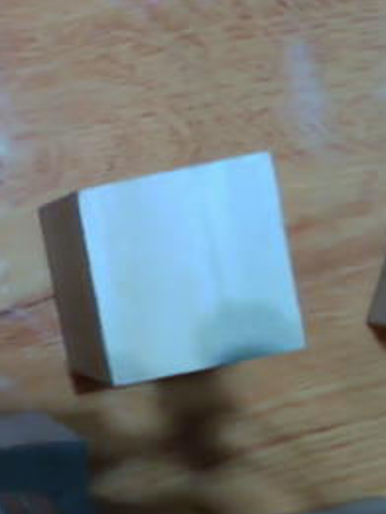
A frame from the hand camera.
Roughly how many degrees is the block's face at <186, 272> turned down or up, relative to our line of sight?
0 degrees
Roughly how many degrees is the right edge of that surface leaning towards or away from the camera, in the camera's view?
Away by 19 degrees
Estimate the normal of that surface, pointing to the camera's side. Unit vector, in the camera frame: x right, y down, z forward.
[0.34, -0.02, -0.94]
